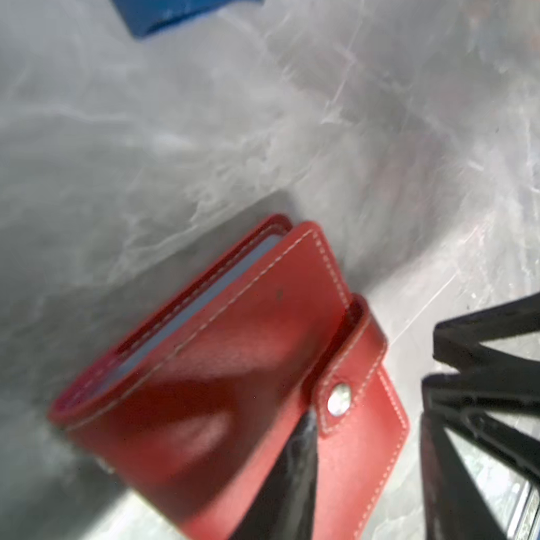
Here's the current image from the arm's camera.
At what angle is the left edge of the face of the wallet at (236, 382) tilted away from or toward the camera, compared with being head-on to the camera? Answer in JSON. {"direction": "toward", "degrees": 29}
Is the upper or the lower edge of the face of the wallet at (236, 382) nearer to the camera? Upper
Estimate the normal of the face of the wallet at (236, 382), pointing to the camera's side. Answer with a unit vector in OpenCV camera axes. [0.51, 0.10, -0.85]
